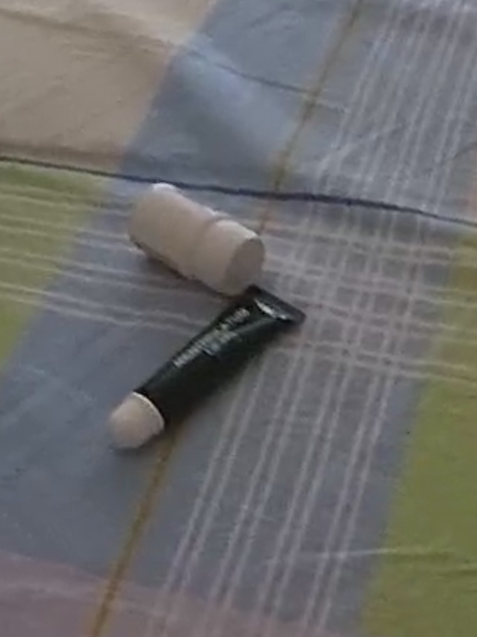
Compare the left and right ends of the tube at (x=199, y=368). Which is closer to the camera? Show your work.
Ends: right (x=286, y=293); left (x=112, y=442)
Axis, left to right (right, down, forward): x=0.65, y=-0.55, z=0.53
Result: left
